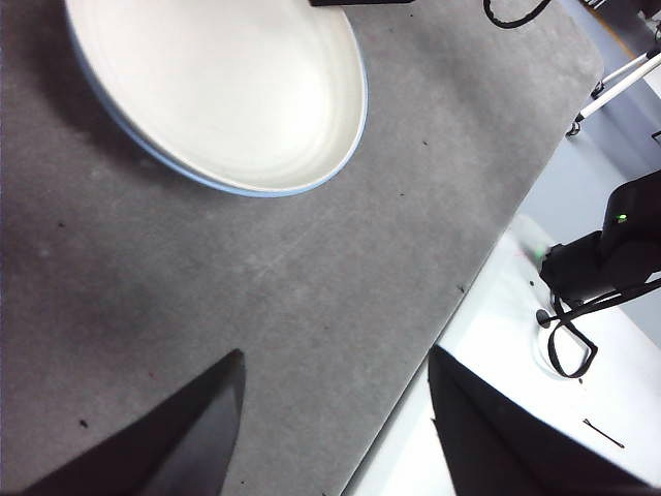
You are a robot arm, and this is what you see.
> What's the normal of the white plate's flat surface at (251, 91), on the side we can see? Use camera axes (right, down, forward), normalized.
x=0.51, y=-0.16, z=-0.85
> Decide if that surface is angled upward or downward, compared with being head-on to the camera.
up
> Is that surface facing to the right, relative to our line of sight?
yes
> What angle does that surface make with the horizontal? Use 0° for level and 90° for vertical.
12 deg
